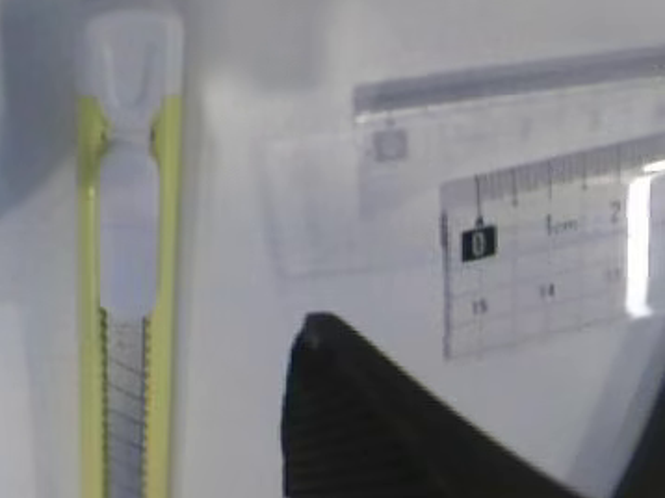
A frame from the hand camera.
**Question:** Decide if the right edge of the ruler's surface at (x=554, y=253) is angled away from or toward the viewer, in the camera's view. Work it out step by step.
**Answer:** Normal (right, down, forward): [0.37, 0.46, -0.81]
Result: away from the viewer

